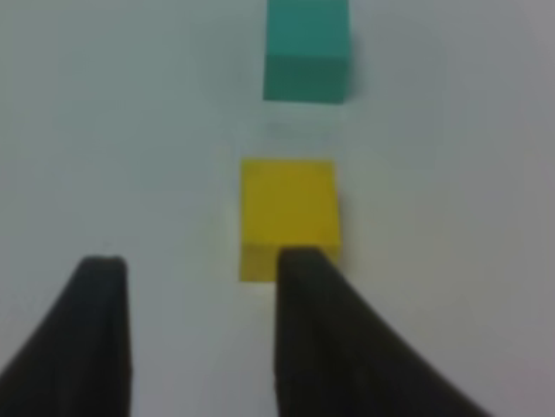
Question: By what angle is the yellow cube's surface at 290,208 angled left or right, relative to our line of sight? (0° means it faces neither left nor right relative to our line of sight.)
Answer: 5° right

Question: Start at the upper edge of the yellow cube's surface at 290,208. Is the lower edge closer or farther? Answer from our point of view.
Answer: closer

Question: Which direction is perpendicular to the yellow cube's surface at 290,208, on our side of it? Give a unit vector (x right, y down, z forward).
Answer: x=0.07, y=-0.47, z=-0.88

